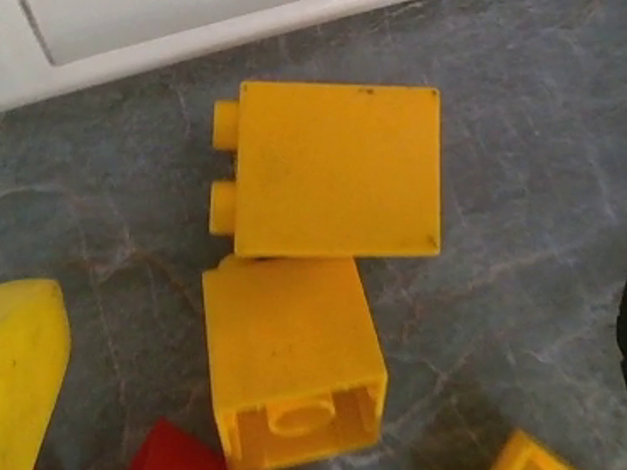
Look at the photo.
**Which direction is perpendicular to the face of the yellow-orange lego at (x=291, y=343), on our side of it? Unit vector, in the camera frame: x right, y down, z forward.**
[0.07, -0.56, -0.83]

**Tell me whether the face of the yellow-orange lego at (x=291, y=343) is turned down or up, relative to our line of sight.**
Up

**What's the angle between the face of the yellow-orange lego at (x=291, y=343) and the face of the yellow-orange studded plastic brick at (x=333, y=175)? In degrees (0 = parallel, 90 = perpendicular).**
39 deg

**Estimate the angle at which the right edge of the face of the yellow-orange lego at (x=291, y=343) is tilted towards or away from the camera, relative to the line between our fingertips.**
Away from the camera by 7 deg

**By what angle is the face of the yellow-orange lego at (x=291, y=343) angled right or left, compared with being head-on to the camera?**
Right by 3 deg

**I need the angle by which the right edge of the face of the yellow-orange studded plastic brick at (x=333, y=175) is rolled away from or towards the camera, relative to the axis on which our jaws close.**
Away from the camera by 10 deg

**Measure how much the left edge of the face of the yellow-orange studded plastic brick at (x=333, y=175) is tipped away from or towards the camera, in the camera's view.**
Towards the camera by 9 deg

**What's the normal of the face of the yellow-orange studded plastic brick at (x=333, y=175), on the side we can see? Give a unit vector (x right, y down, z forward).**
[0.12, 0.09, -0.99]

